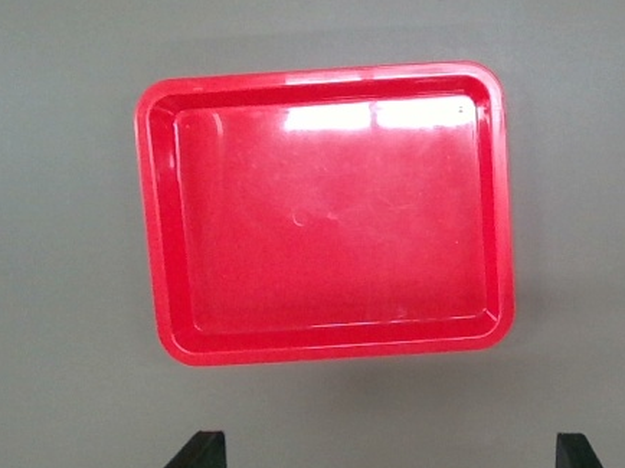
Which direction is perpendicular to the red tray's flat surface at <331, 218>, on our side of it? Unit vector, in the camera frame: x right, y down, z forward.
x=-0.19, y=0.11, z=-0.98
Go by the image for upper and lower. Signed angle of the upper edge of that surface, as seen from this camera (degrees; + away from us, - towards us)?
-4
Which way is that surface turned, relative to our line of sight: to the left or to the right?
Left
